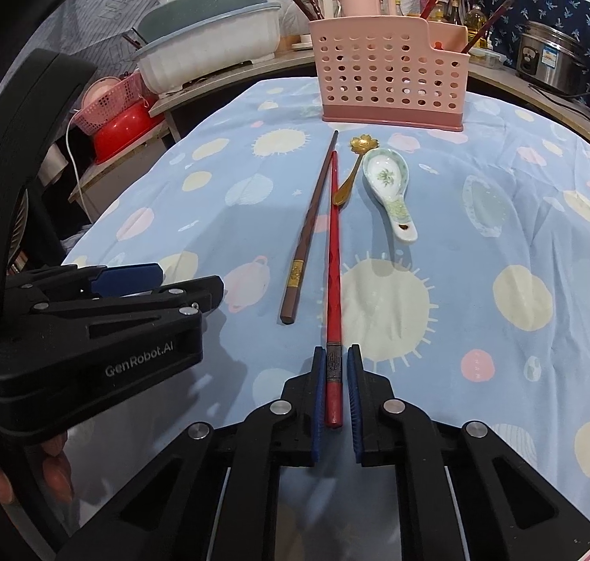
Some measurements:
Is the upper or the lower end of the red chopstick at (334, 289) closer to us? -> lower
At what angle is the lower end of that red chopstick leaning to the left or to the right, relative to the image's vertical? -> 0°
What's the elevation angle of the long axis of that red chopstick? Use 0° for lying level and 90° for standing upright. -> 2°
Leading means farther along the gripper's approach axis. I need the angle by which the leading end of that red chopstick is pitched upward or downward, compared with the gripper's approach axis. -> 40° up
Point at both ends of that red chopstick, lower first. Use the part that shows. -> (334, 428) and (335, 150)
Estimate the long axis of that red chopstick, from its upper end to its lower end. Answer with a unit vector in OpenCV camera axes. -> (-0.09, 0.80, -0.59)
